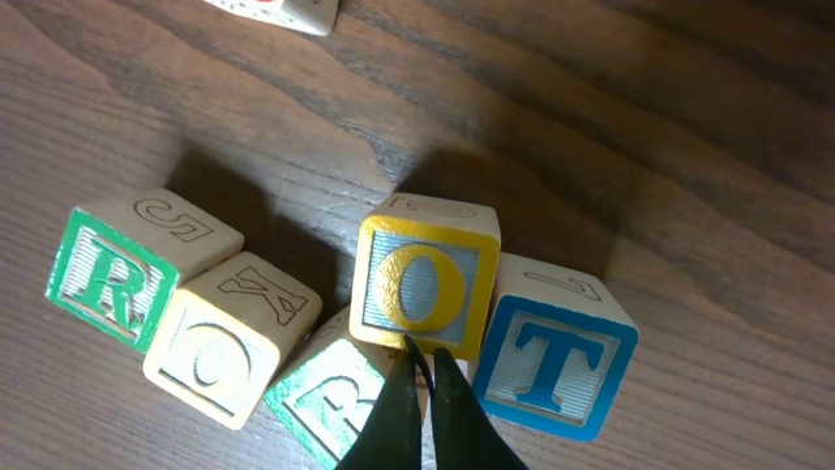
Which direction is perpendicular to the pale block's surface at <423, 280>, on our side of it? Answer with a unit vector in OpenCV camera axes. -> [-0.15, 0.23, -0.96]
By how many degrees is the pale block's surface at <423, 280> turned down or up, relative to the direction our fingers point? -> up by 11 deg
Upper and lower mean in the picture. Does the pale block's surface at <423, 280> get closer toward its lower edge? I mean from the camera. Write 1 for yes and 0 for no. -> 0
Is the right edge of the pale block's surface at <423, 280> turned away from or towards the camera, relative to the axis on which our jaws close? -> towards the camera
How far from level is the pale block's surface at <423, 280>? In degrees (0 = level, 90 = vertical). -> 1 deg
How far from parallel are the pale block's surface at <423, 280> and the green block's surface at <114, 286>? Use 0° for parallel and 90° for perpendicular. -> 1 deg
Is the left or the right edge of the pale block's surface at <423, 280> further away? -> the left edge
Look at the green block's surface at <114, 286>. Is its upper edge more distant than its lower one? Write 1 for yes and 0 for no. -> 0
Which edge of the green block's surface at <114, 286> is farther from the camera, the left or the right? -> the left edge
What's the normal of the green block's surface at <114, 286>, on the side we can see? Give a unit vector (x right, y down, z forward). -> [-0.13, 0.23, -0.97]
